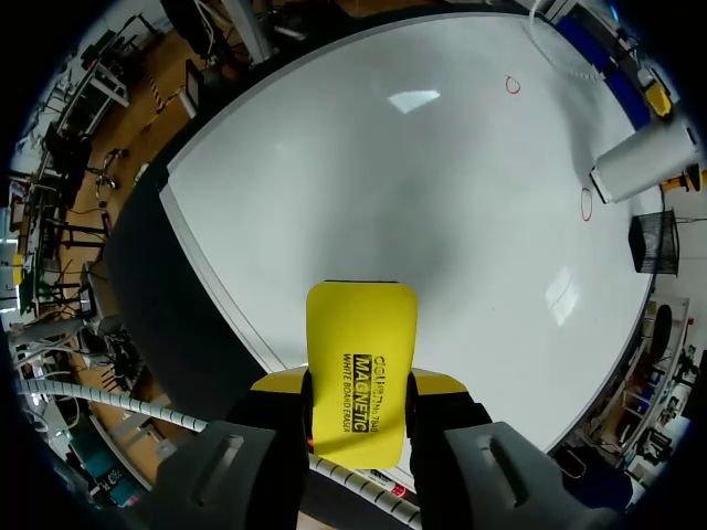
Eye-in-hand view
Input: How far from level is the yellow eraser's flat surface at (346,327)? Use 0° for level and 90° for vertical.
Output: 4 deg
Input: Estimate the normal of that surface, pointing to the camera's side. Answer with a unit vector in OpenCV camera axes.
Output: (-0.05, -0.06, -1.00)
